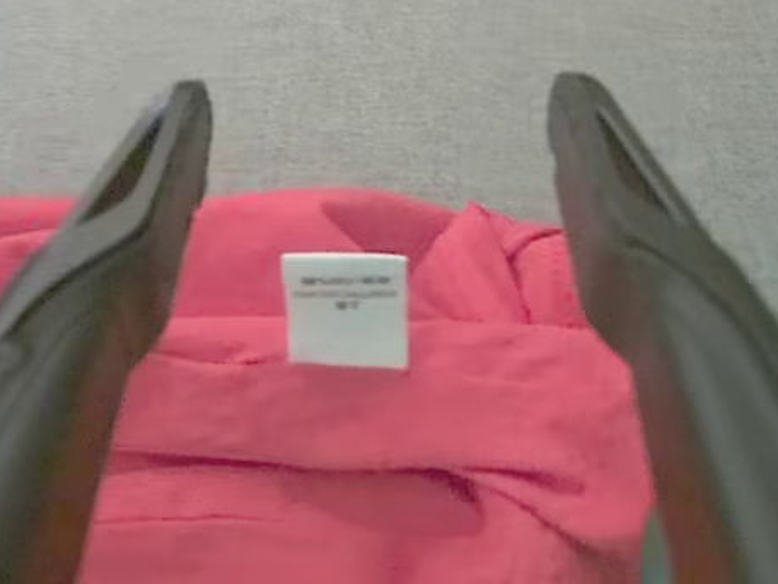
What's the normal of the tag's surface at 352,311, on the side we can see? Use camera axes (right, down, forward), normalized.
x=-0.09, y=0.66, z=-0.74
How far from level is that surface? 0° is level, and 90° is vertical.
75°
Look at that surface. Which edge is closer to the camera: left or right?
right
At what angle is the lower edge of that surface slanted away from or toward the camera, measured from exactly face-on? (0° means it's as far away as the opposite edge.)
away by 43°
